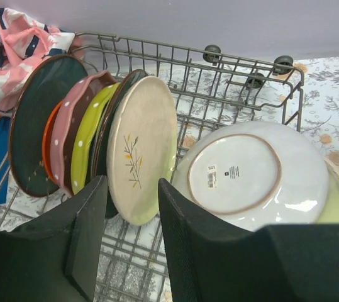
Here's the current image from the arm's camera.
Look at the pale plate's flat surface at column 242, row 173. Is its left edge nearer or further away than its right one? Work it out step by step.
Normal (right, down, forward): [-0.47, -0.50, -0.72]
Result: Further away
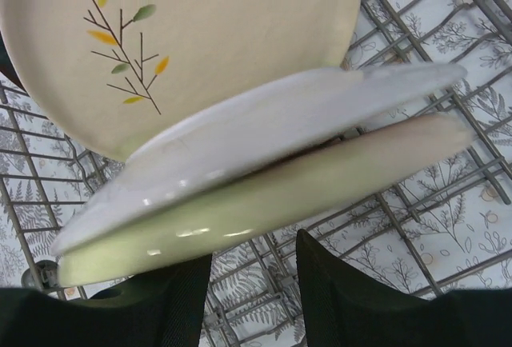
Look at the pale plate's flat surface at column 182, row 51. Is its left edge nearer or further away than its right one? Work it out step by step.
Normal (right, down, forward): [0.32, 0.77, -0.55]
Result: Nearer
